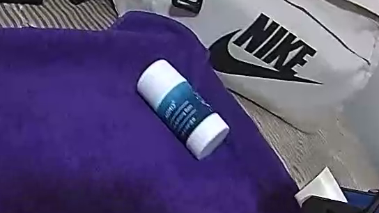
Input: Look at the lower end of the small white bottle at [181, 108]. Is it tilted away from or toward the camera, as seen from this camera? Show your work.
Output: Ends: lower [216, 148]; upper [145, 69]
Axis, upper to lower (right, down, forward): [0.67, 0.69, -0.28]
Result: toward the camera
